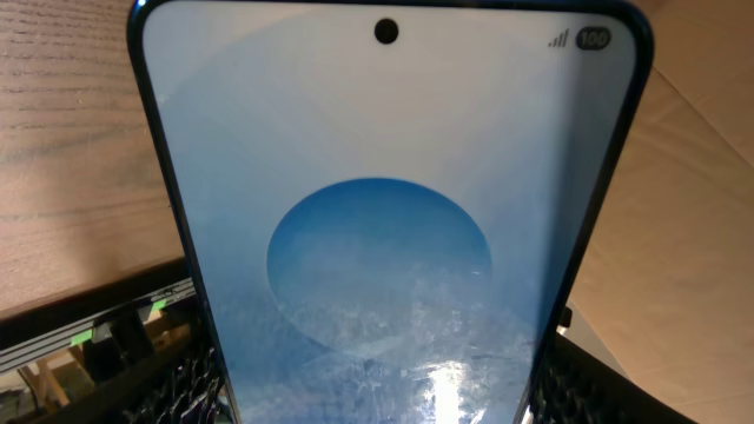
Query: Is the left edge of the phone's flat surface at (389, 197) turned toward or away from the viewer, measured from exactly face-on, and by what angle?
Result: 0 degrees.
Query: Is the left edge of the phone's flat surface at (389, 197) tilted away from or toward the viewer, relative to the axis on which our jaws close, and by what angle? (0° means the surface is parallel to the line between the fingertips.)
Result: 1 degree away.
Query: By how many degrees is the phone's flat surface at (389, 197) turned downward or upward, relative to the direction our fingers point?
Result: 0 degrees.
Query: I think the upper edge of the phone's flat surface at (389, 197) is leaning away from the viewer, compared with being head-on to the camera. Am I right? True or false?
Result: False.
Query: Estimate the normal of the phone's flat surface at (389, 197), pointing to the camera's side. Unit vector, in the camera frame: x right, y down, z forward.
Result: x=-0.02, y=0.44, z=-0.90
